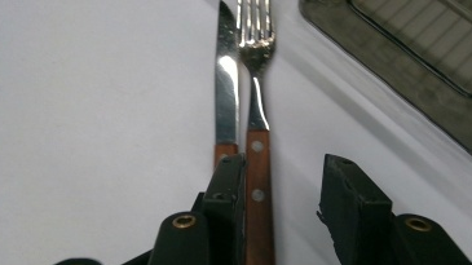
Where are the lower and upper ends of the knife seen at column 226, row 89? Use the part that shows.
column 227, row 166 and column 226, row 2
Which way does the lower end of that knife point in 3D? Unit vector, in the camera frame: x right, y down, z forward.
x=0.01, y=0.92, z=-0.39
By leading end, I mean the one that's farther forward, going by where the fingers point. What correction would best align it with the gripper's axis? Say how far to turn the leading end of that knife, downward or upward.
Turn it down by 54°.
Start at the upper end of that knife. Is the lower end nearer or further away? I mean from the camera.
Nearer.
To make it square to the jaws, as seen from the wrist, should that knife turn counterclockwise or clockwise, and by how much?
Turn it CW by 3°.
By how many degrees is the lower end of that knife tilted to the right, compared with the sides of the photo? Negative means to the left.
0
